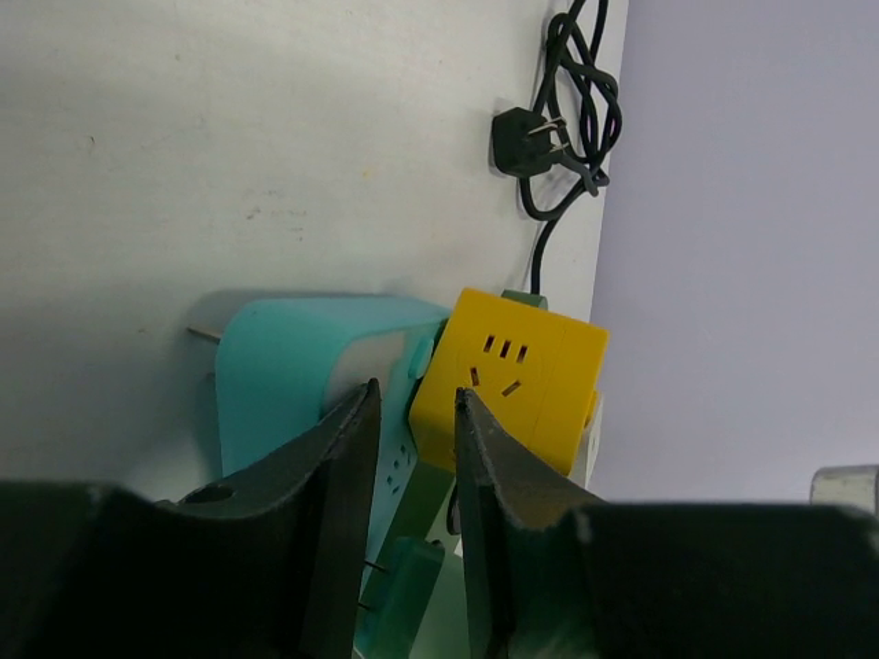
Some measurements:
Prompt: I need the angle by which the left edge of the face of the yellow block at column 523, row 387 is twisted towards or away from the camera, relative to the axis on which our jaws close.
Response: away by 14°

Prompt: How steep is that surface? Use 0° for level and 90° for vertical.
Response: 83°

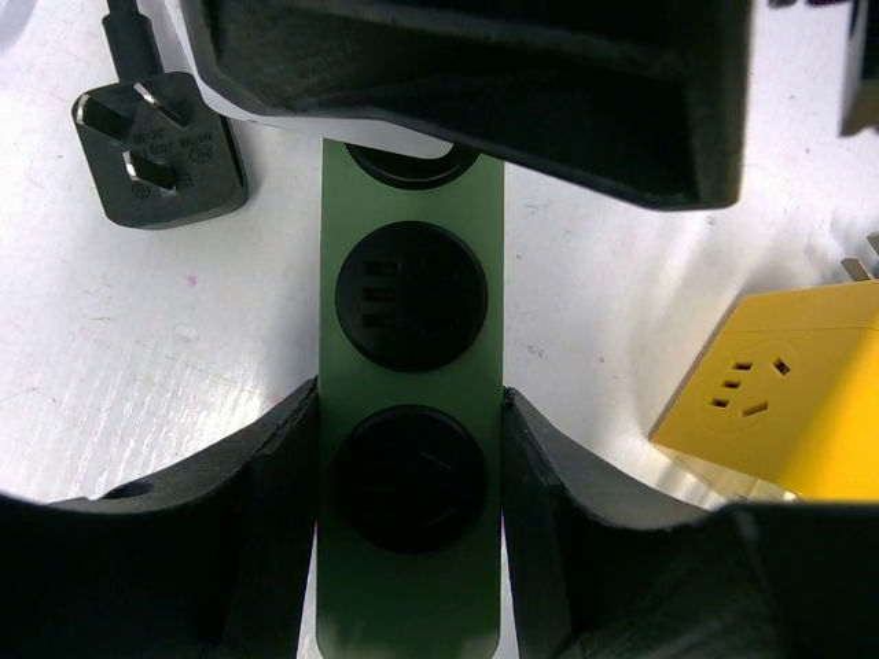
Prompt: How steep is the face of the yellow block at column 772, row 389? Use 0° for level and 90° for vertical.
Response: 89°

